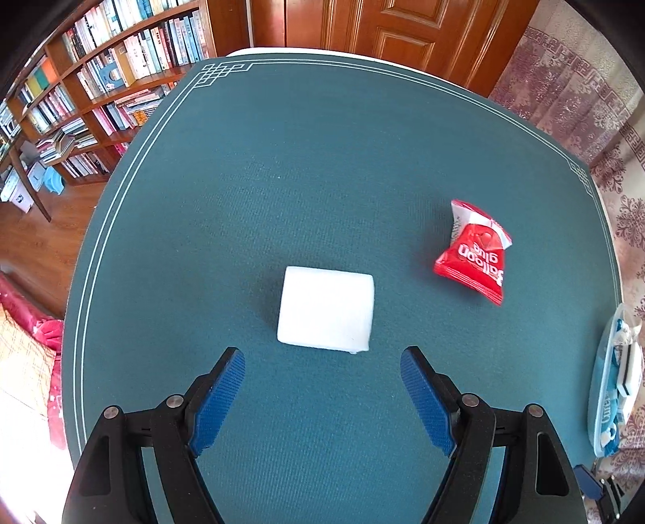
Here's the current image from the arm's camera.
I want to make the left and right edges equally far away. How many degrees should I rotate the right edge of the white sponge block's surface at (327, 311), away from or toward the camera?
turn it toward the camera by 4 degrees
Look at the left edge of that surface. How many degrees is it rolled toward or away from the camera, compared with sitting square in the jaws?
toward the camera by 2 degrees
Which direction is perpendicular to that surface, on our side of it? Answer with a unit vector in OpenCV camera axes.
[0.04, -0.27, -0.96]
